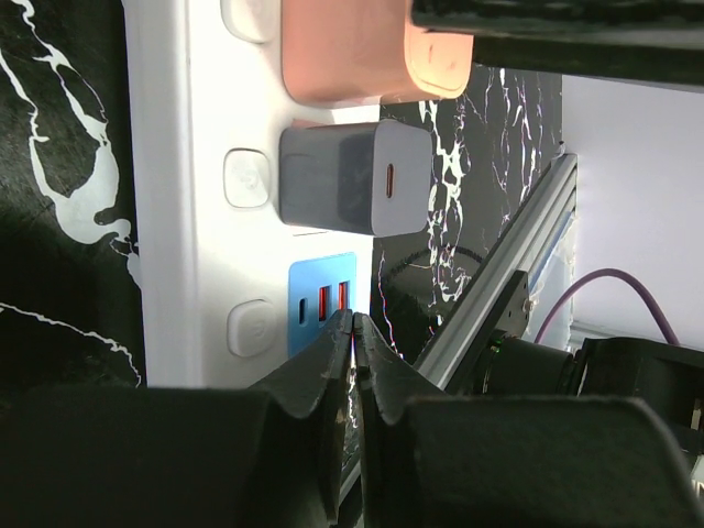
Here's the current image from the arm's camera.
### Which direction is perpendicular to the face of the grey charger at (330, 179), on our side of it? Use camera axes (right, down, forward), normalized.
(-0.62, 0.12, -0.77)

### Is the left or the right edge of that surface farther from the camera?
left

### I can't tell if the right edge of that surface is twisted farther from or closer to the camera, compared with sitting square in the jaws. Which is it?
closer

